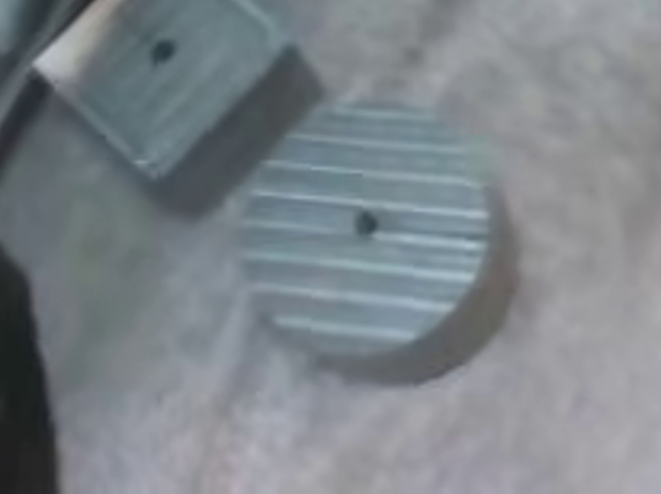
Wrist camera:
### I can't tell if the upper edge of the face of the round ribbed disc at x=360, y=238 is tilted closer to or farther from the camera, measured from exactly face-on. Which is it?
Farther.

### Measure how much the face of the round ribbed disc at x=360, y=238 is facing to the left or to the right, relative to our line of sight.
Left by 14°.

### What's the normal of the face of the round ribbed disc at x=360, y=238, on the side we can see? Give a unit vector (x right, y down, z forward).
[-0.25, -0.25, -0.94]

